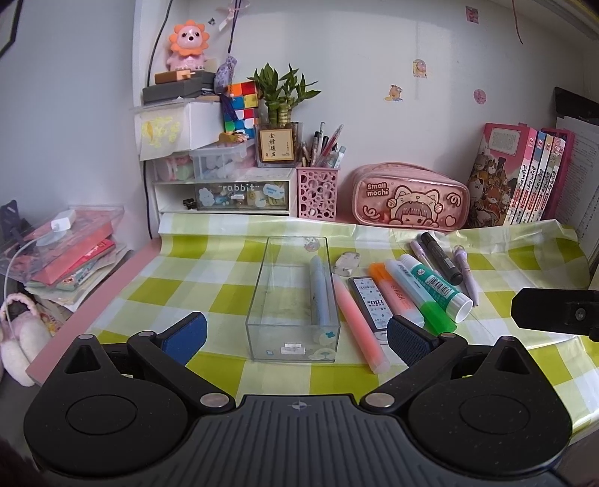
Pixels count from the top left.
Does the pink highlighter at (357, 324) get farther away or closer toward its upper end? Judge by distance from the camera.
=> farther away
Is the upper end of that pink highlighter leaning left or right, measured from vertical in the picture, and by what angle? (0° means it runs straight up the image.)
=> 28 deg left
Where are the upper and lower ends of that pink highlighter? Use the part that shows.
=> (331, 275) and (383, 373)
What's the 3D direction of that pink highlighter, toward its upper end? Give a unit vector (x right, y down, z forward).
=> x=-0.21, y=-0.46, z=0.86
